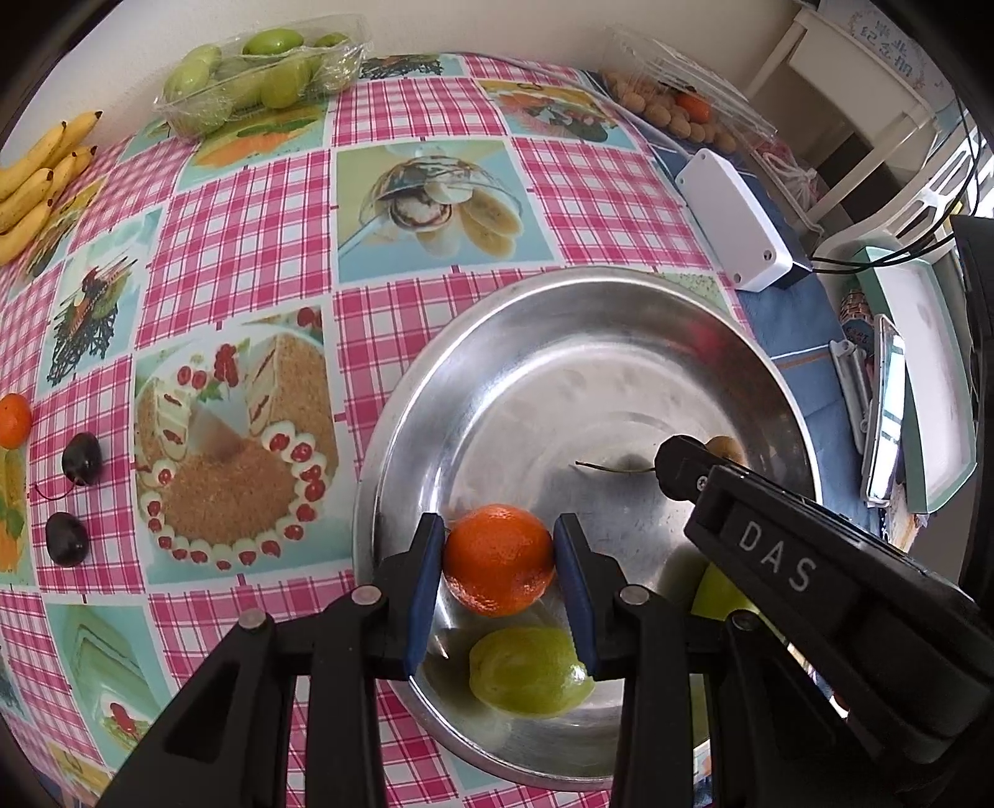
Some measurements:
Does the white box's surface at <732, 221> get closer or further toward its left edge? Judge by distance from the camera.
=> Further
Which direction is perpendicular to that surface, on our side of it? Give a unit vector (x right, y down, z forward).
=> x=-0.93, y=0.10, z=-0.34
